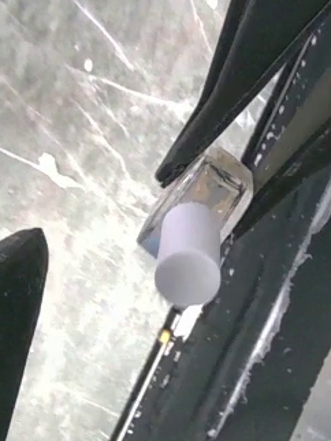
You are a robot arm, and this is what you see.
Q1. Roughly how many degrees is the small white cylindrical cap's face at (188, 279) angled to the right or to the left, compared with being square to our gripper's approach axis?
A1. 3° to the right

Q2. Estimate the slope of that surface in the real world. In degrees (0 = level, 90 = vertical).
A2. 14°

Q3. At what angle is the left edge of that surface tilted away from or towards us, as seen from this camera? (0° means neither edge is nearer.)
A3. 2° away from us

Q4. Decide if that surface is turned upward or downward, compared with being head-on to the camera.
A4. downward

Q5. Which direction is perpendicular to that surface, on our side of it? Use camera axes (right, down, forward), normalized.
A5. [-0.07, 0.28, -0.96]

